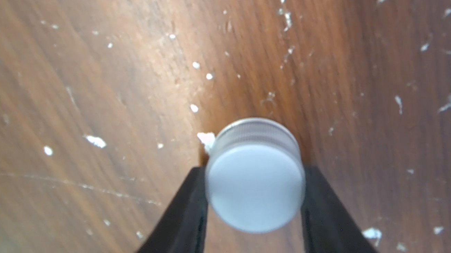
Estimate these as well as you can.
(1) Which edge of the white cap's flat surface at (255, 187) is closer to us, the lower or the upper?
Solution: upper
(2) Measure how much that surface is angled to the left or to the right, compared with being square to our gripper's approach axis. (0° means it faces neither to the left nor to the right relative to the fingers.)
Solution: left by 3 deg
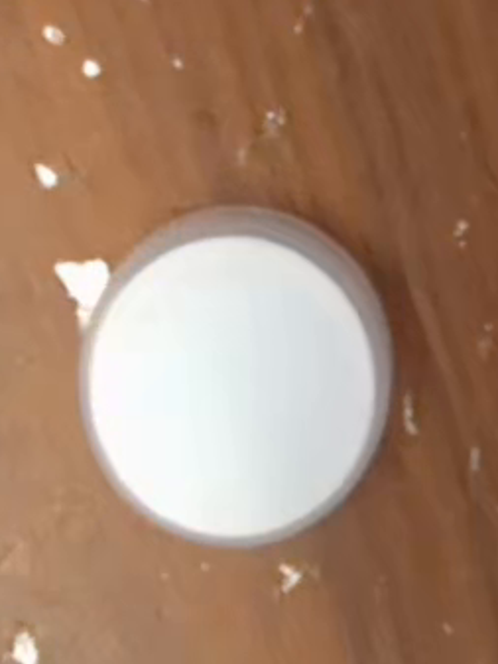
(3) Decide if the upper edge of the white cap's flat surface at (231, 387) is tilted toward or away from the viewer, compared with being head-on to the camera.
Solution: toward
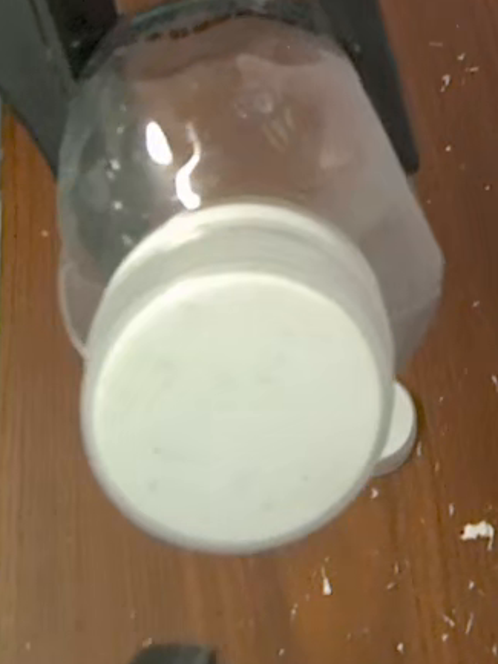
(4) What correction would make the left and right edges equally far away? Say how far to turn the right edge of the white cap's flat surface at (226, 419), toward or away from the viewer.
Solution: turn it away from the viewer by 4 deg
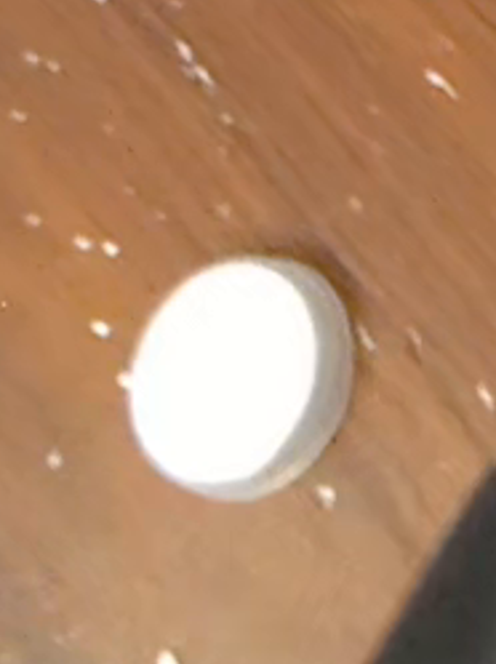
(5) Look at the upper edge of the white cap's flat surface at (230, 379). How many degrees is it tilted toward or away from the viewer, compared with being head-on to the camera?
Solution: away by 7 deg
